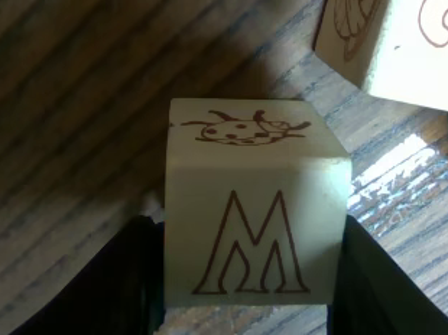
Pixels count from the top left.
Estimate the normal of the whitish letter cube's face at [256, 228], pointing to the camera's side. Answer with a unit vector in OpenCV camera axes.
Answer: (0.06, 0.38, -0.92)
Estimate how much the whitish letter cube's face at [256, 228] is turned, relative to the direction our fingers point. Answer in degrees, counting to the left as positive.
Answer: -4
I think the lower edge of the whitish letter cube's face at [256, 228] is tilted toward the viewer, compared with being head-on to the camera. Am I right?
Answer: no
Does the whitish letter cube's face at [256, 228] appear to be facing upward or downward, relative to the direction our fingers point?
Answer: up
